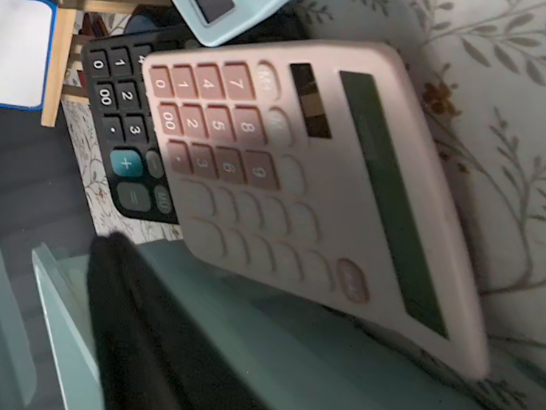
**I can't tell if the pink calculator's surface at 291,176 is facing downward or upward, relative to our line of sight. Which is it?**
downward

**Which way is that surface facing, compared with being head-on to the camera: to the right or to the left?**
to the left

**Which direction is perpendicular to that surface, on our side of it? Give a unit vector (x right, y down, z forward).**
[-0.57, 0.39, -0.73]

